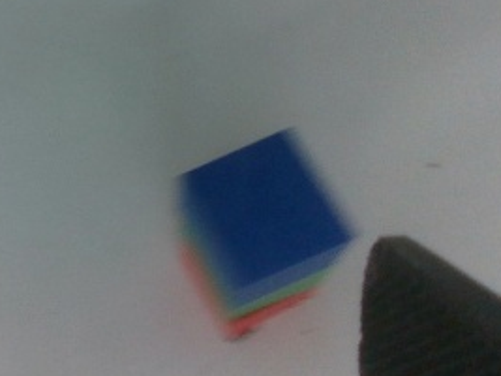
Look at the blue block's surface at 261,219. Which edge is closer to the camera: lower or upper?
lower

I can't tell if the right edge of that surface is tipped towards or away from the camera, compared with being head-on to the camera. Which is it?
away

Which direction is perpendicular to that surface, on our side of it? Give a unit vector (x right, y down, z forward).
[0.14, -0.26, -0.96]

